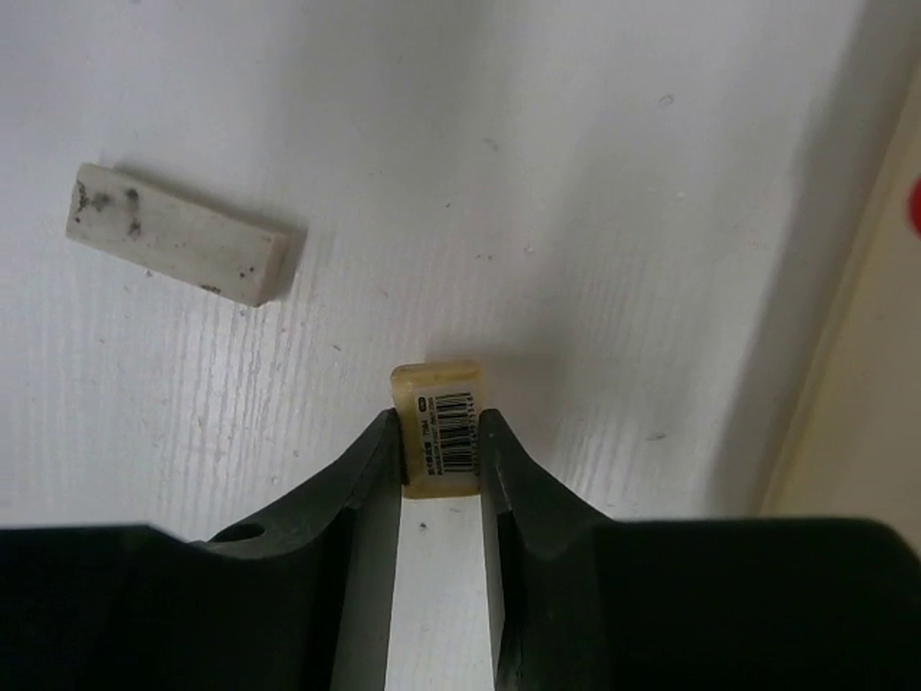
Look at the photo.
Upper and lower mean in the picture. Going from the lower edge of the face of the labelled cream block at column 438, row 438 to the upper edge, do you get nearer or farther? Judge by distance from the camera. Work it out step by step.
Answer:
Normal (right, down, forward): [0.00, 0.12, -0.99]
Result: nearer
